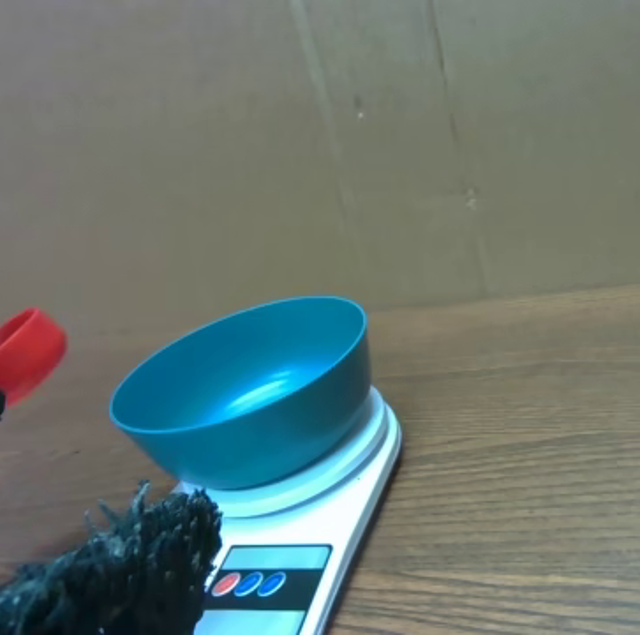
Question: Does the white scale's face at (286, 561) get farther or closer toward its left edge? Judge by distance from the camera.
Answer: Farther.

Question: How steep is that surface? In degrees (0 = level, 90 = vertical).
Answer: 6 degrees.

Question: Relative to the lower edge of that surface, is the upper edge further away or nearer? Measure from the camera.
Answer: Further away.

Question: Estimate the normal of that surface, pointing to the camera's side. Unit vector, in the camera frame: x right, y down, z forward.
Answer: [-0.32, -0.84, -0.44]

